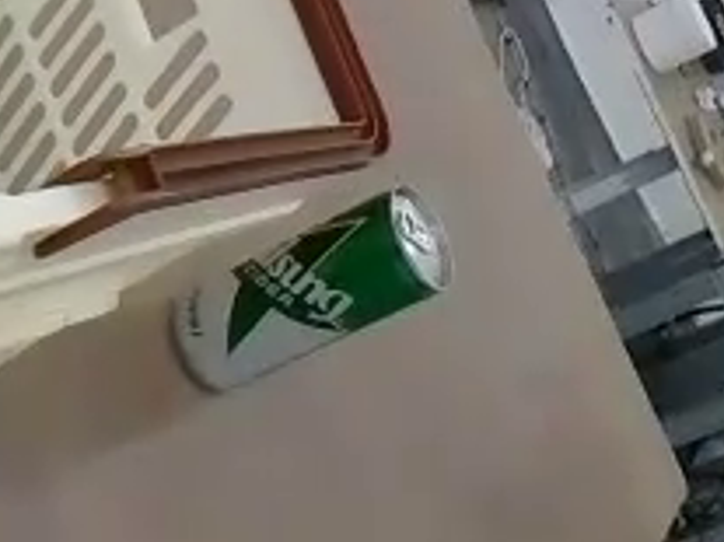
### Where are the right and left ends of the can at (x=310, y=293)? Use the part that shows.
(x=440, y=232) and (x=181, y=357)

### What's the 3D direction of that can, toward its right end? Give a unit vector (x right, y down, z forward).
(0.83, -0.39, -0.41)

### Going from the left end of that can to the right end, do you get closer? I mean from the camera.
Yes.

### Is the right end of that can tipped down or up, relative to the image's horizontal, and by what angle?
26 degrees up.

